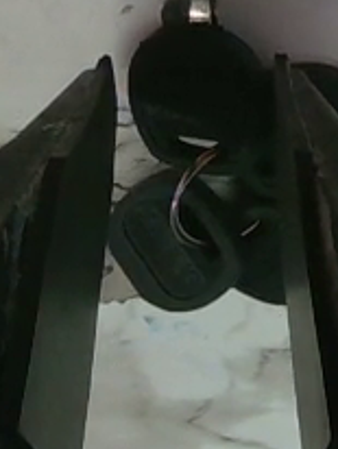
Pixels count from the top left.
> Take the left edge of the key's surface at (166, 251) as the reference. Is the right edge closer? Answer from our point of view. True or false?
True.
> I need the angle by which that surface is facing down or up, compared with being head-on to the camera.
Down by 35°.
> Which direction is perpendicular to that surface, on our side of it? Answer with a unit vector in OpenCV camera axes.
[-0.31, 0.52, -0.79]
